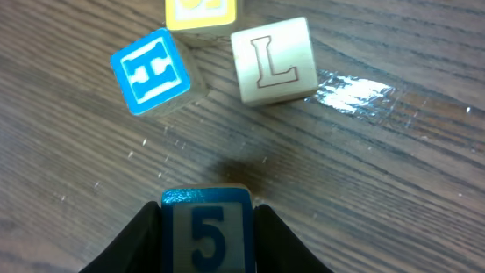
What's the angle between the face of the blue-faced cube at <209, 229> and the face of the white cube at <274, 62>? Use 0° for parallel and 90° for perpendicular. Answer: 12 degrees
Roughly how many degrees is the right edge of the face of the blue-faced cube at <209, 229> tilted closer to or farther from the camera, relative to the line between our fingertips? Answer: Closer by 4 degrees
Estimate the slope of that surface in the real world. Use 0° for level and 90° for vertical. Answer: 13 degrees
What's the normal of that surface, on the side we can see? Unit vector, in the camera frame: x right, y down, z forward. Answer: (0.02, -0.14, -0.99)
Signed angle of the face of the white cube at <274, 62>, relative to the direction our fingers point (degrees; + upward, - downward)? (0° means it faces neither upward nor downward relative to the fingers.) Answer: 27
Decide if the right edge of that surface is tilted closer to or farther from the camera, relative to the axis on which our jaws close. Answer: Closer
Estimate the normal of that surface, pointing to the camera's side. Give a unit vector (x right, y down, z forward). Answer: (-0.10, 0.04, -0.99)
